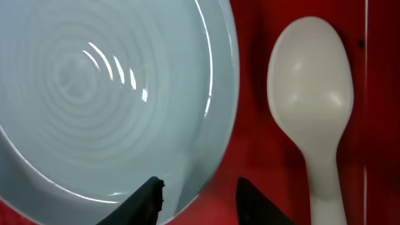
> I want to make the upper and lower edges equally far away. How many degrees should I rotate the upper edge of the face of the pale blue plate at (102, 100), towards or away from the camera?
Turn it away from the camera by 12 degrees.
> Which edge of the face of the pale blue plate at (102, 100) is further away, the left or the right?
The left edge.
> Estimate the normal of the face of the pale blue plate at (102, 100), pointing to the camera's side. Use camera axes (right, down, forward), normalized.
(-0.24, 0.21, -0.95)
